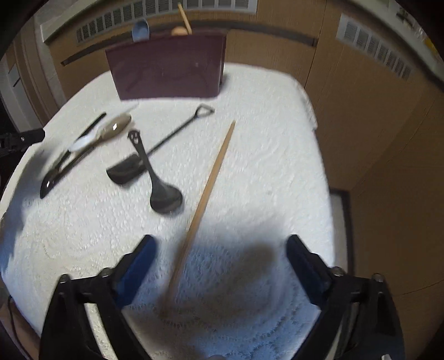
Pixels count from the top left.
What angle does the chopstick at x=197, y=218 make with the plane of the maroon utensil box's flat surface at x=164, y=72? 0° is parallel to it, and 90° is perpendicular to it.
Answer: 82°.
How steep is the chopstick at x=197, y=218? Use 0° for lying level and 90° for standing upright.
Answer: 0°.
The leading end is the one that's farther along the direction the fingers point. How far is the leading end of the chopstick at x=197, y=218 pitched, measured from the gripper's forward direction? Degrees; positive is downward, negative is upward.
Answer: -42
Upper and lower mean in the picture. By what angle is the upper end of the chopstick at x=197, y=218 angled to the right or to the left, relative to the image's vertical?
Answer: 20° right.
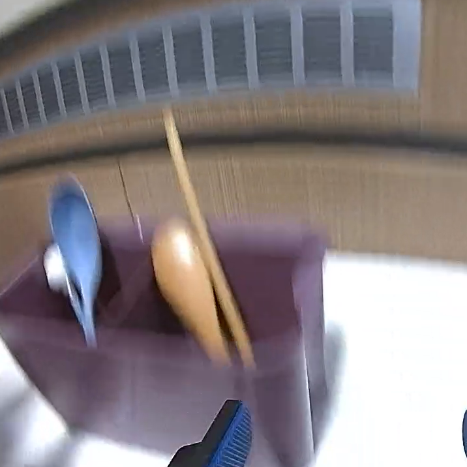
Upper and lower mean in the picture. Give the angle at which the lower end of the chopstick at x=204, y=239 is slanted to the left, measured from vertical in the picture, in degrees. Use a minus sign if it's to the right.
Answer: -19
